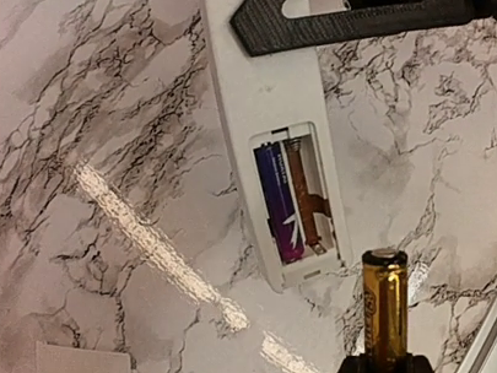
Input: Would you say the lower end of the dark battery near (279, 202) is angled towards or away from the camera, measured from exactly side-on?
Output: Away
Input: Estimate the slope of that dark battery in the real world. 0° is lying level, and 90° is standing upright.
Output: 33°
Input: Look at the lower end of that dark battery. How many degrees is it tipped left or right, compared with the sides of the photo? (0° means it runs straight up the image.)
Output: 12° right
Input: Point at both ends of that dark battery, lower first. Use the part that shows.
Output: (293, 261) and (267, 143)
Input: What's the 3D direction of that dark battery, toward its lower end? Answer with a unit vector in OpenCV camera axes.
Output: x=0.21, y=0.93, z=0.30
